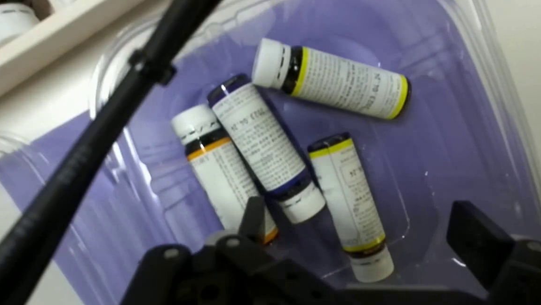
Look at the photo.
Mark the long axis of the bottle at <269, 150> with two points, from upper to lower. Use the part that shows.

<226, 80> and <311, 217>

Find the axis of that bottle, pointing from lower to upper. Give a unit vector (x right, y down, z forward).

x=-0.52, y=-0.85, z=-0.07

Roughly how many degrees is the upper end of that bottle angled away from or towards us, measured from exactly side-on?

4° towards

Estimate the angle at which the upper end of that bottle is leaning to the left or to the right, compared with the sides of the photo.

32° left

